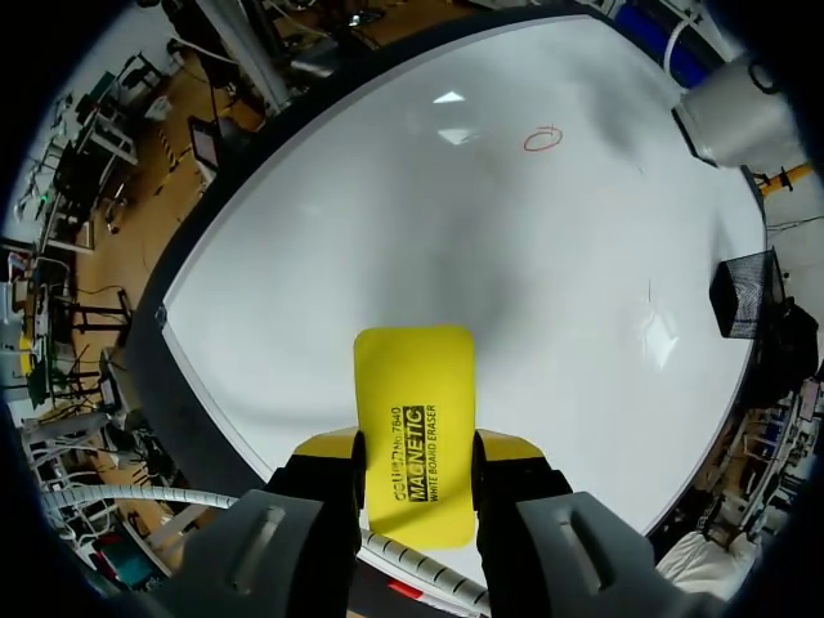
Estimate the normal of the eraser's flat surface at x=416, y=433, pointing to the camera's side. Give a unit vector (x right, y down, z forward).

(-0.05, -0.18, -0.98)

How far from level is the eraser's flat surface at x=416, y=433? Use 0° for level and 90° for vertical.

7°

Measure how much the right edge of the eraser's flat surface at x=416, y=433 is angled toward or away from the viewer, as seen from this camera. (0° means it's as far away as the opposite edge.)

toward by 2°

